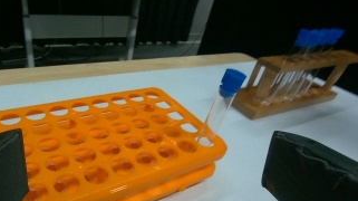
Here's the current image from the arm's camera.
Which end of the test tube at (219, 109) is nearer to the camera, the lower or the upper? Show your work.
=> Ends: lower (202, 145); upper (236, 70)
Axis, upper to lower (right, down, forward): x=-0.25, y=0.84, z=0.48
Result: upper
